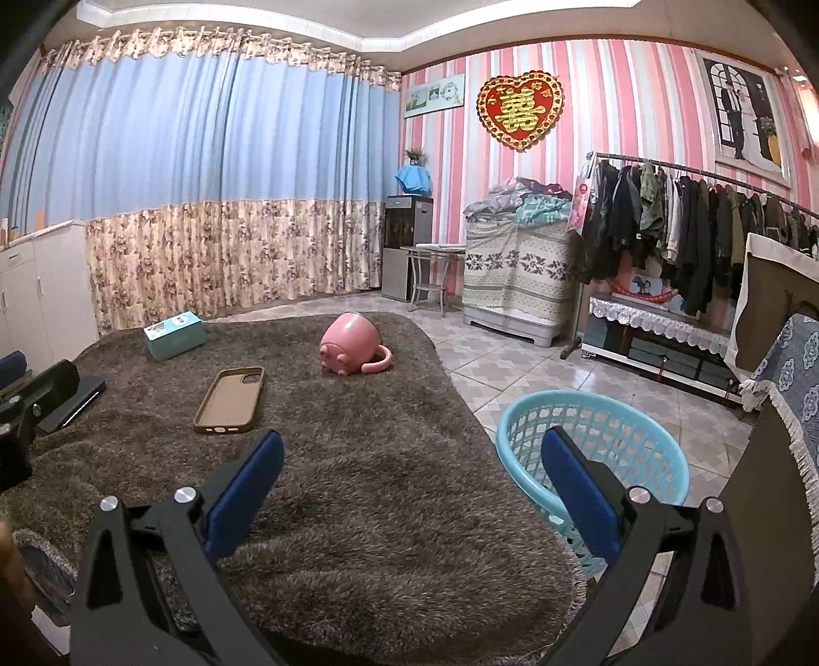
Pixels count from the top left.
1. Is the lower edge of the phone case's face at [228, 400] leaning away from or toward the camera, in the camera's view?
toward
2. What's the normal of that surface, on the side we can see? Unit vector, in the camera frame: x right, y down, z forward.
(0.03, -0.94, -0.33)
